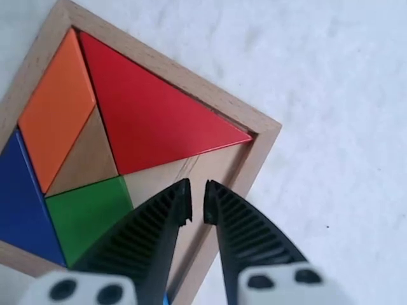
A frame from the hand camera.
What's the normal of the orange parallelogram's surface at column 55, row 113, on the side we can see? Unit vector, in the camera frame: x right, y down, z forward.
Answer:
[0.13, 0.03, -0.99]
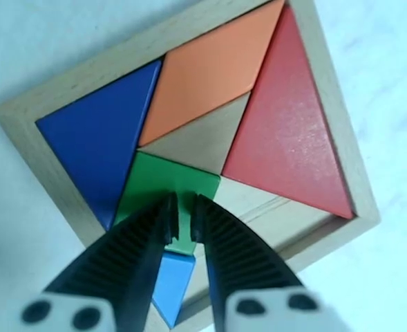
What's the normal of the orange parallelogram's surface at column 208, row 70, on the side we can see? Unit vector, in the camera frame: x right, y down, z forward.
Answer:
[0.25, 0.21, -0.94]
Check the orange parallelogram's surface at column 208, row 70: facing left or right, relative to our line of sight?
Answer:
right
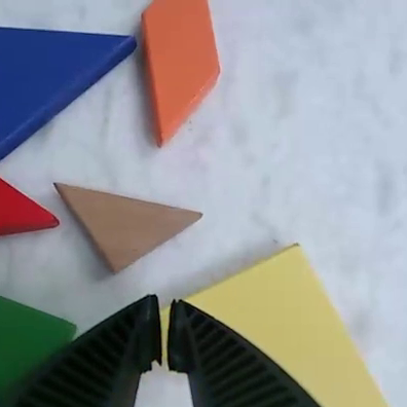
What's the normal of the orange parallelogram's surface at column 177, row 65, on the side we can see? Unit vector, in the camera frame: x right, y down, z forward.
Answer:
[0.15, -0.30, -0.94]
